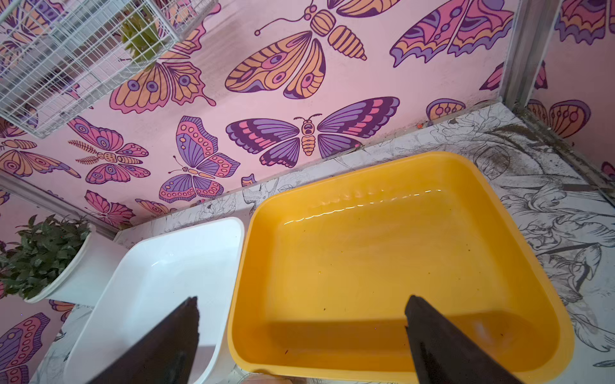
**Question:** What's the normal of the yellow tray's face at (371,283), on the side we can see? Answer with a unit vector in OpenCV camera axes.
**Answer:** [-0.39, -0.57, -0.72]

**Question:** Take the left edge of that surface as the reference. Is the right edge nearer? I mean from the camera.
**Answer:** Yep.

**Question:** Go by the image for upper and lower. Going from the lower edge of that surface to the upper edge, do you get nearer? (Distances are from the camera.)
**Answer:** Nope.

